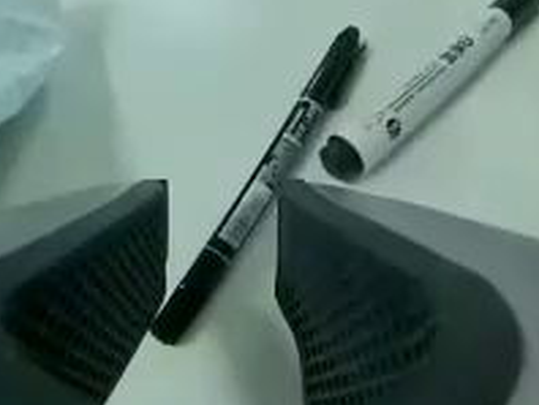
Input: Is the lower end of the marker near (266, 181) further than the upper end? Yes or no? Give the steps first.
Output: Ends: lower (158, 338); upper (355, 28)
Axis, upper to lower (right, down, forward): x=-0.49, y=0.80, z=-0.35
Result: no
